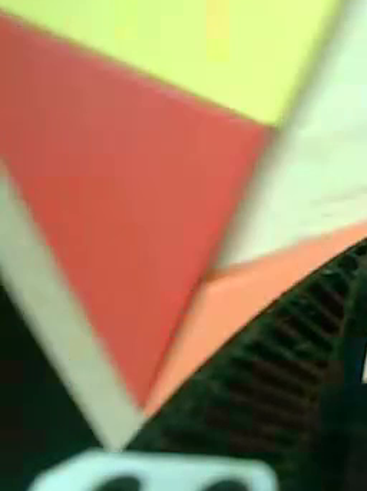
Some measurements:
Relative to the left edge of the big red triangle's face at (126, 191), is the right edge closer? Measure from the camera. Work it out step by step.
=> Normal (right, down, forward): x=-0.21, y=0.33, z=-0.92
Result: yes
